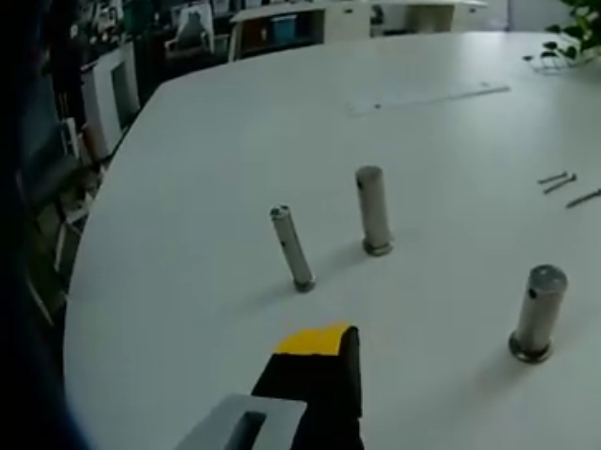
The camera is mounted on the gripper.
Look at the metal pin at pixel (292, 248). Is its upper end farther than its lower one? no
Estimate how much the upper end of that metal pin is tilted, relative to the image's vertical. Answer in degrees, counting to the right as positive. -21
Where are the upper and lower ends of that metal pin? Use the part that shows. (277, 206) and (309, 289)
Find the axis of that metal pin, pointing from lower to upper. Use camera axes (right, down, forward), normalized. (-0.25, -0.77, -0.59)
